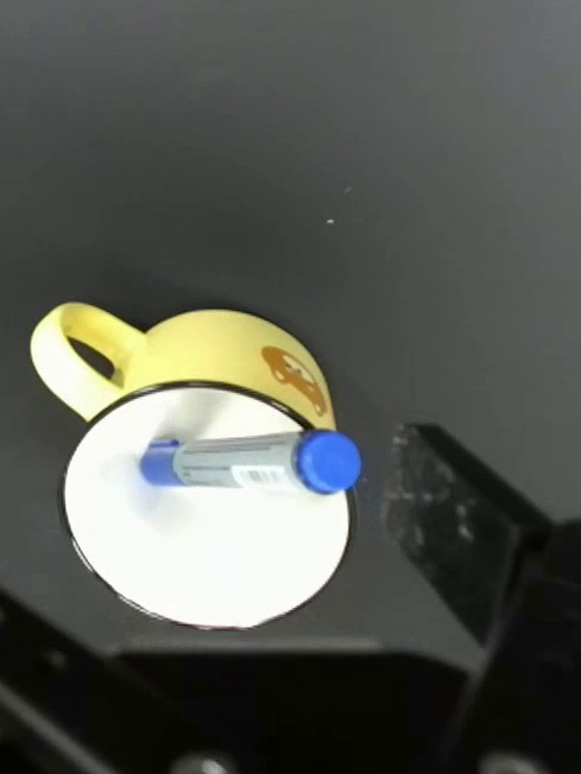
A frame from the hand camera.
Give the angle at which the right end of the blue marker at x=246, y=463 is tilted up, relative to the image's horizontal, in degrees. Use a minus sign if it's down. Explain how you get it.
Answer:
Ends: right x=360, y=461; left x=139, y=465
Result: 1
